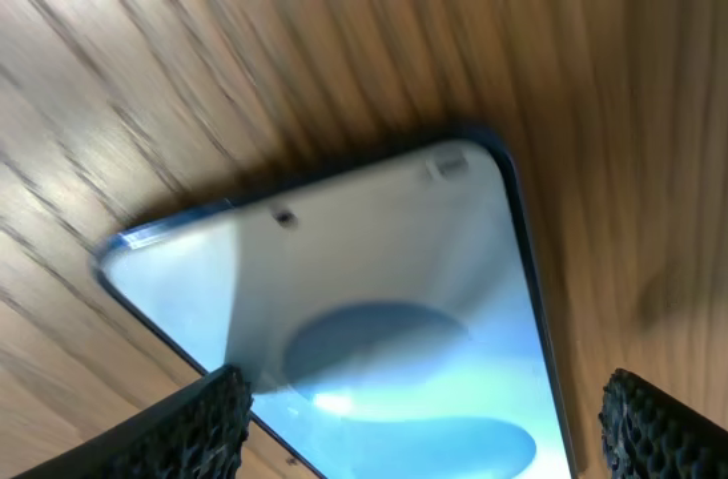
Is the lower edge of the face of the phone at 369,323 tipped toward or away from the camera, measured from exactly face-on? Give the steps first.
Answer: Normal (right, down, forward): x=-0.04, y=0.59, z=-0.80
Result: Away.
